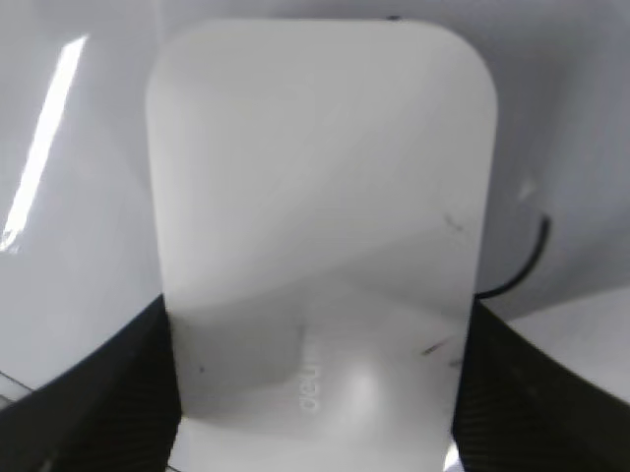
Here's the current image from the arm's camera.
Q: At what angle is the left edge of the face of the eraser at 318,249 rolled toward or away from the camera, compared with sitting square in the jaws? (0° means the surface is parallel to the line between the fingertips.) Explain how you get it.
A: Normal (right, down, forward): [-0.09, 0.37, -0.92]
Line between the fingertips: [1.00, -0.01, 0.02]
Result: 6 degrees away from the camera.
